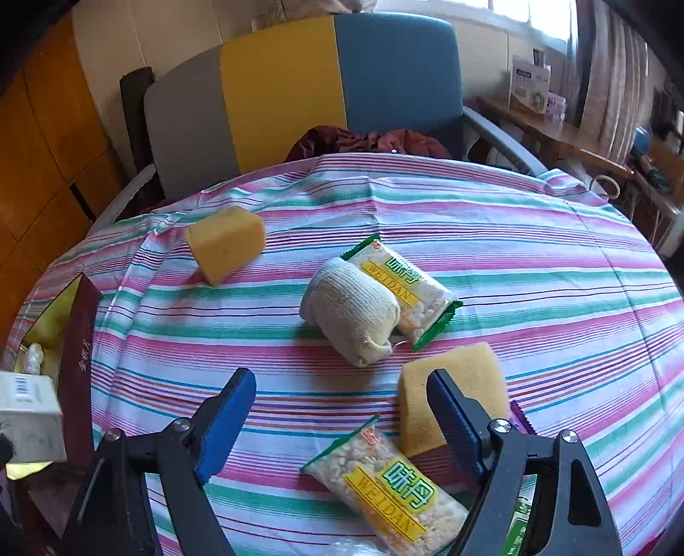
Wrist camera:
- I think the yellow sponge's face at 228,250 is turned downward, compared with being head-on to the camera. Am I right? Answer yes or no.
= yes
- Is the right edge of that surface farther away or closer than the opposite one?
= farther away
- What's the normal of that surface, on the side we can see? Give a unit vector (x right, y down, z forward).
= [0.73, 0.45, -0.51]
